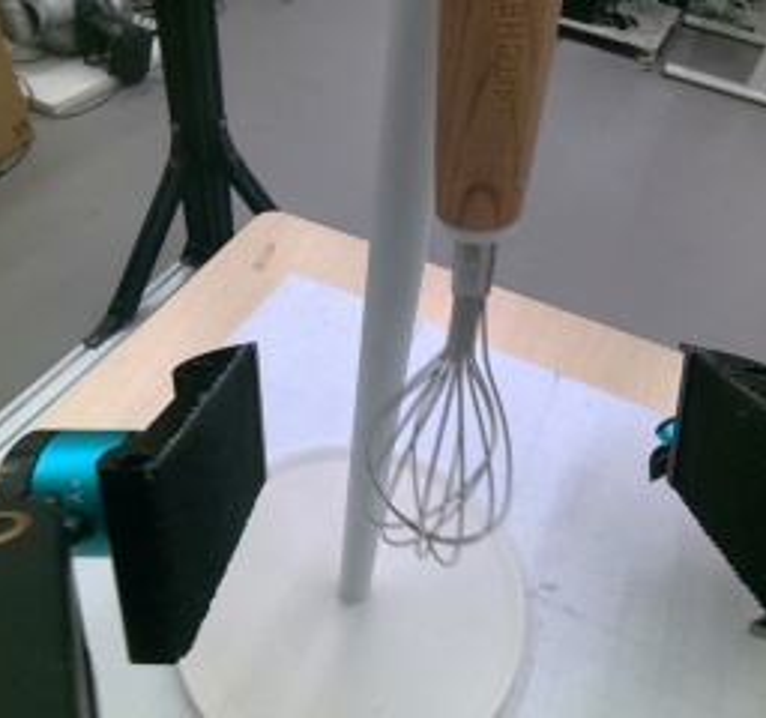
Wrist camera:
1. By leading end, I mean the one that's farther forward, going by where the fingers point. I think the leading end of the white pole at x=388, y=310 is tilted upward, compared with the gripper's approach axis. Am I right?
no
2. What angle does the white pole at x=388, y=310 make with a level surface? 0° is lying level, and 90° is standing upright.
87 deg
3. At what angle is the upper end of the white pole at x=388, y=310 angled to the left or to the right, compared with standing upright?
3 deg left
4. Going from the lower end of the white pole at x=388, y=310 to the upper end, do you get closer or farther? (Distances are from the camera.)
closer
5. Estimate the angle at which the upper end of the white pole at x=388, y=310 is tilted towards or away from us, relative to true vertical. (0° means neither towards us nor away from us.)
2 deg towards
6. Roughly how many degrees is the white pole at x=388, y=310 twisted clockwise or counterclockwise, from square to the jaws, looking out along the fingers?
8 deg CW
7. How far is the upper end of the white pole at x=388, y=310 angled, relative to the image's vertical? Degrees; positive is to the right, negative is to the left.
7
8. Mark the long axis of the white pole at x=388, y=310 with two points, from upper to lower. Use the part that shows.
x=428, y=0 and x=351, y=603
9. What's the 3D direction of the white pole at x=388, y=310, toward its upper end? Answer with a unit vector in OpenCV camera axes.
(0.09, -0.69, -0.71)
